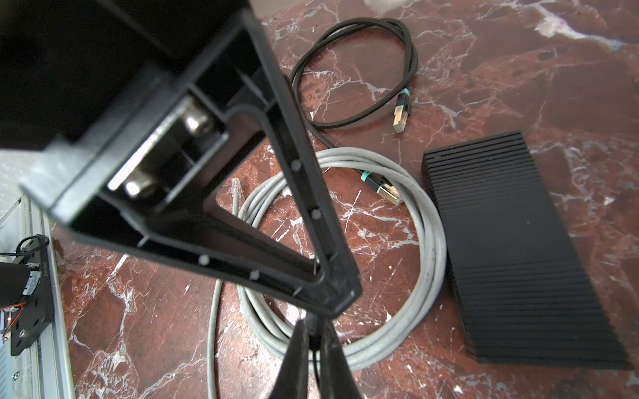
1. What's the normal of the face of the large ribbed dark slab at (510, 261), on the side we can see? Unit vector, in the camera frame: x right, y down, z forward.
[-0.32, -0.39, -0.86]
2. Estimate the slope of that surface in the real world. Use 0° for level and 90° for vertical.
1°
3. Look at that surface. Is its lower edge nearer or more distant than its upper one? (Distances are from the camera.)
nearer
